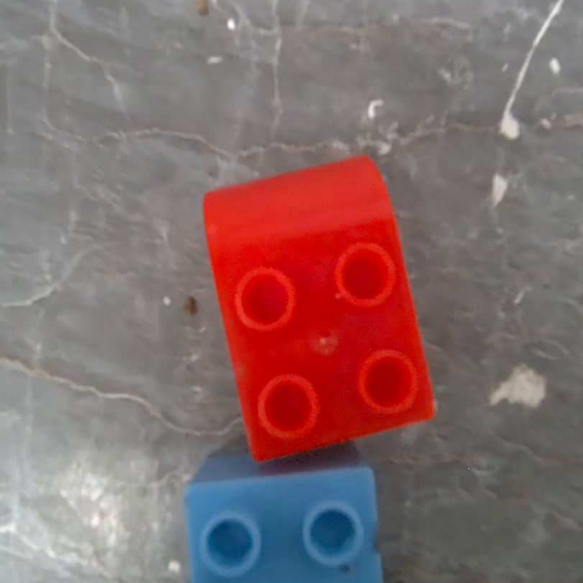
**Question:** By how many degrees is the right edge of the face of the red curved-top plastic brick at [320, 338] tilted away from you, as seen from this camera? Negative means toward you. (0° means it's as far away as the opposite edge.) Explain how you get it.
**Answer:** Normal (right, down, forward): (-0.01, -0.04, -1.00)
Result: 3

